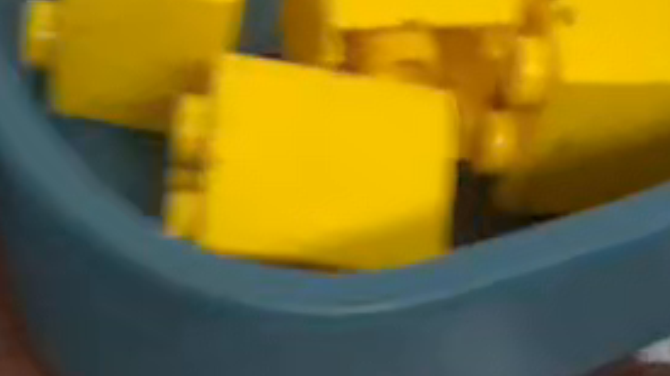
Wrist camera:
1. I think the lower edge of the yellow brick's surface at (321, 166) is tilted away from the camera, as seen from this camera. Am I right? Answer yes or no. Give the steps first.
Normal (right, down, forward): x=0.15, y=-0.58, z=-0.80
Result: no
